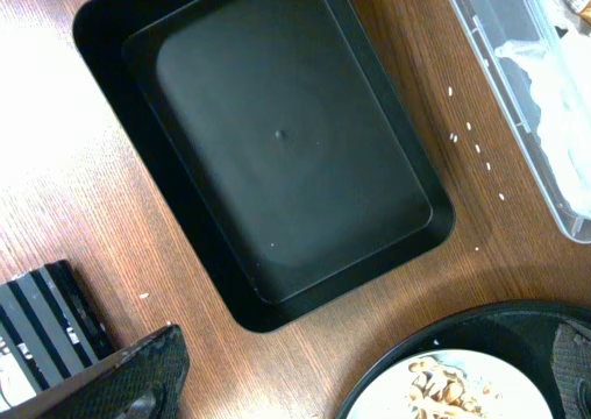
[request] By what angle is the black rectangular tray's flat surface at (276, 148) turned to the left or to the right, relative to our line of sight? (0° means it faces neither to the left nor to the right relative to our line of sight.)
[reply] left by 12 degrees
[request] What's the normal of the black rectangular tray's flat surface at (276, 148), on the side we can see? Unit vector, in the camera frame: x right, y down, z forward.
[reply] x=-0.17, y=0.08, z=-0.98
